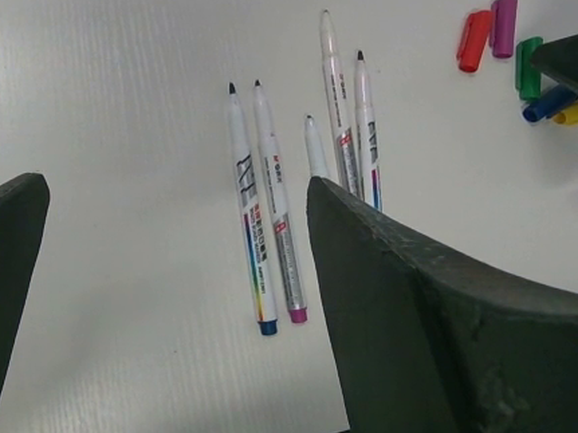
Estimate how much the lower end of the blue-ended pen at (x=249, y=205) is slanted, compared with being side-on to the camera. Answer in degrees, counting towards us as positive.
-3
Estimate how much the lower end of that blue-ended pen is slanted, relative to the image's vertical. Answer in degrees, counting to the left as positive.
-9
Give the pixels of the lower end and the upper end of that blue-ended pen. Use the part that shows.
(x=269, y=336) and (x=230, y=83)
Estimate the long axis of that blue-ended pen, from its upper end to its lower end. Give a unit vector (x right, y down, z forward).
x=0.15, y=0.99, z=0.07
